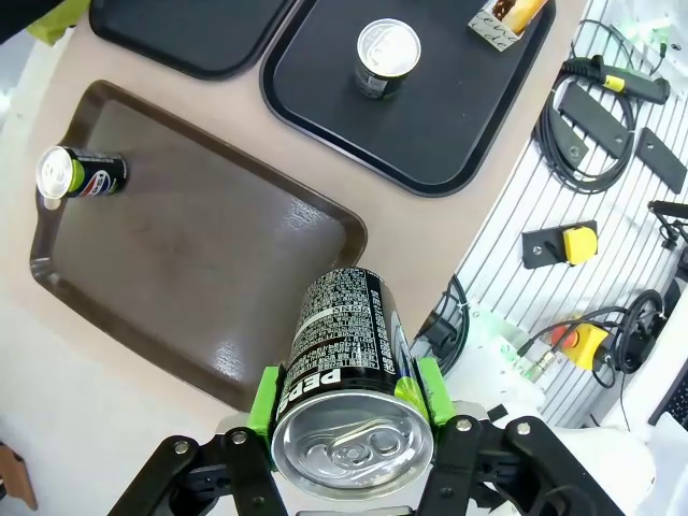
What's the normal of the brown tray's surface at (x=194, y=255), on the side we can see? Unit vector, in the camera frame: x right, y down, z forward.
[0.02, 0.23, -0.97]
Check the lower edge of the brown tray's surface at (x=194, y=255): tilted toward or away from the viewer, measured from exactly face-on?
away
